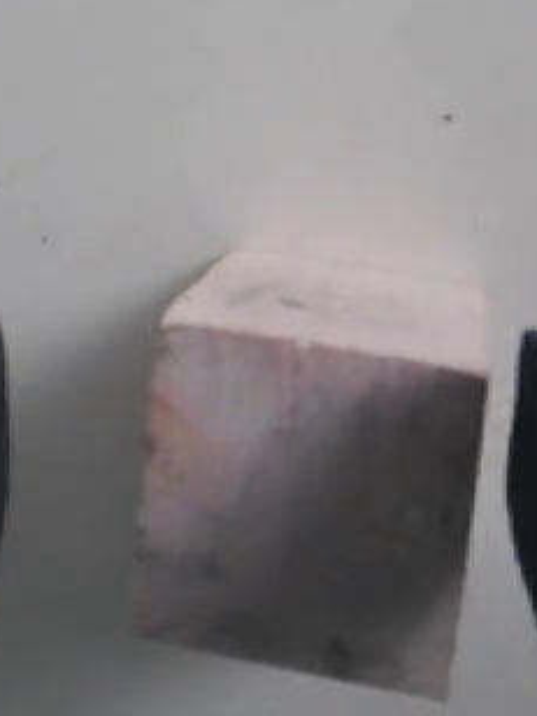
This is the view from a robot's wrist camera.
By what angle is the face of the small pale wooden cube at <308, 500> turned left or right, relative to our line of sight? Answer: Left by 8 deg.
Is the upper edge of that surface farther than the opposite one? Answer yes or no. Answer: No.
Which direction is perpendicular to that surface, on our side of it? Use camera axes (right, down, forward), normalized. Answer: x=-0.16, y=0.28, z=-0.95
